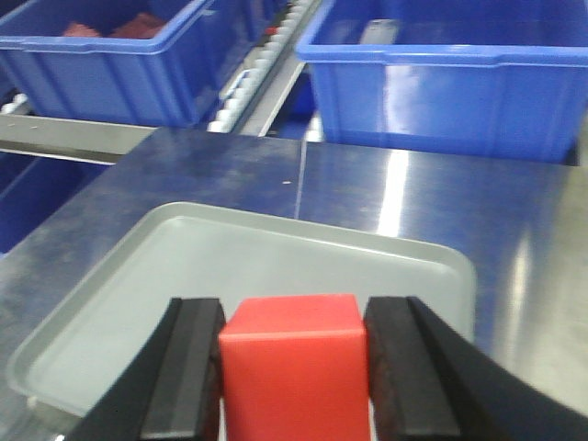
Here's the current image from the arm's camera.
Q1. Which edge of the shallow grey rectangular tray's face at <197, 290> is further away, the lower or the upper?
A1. the upper edge

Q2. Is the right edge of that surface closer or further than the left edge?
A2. closer

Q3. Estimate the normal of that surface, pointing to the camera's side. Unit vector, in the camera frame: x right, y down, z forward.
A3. x=-0.10, y=-0.76, z=-0.64

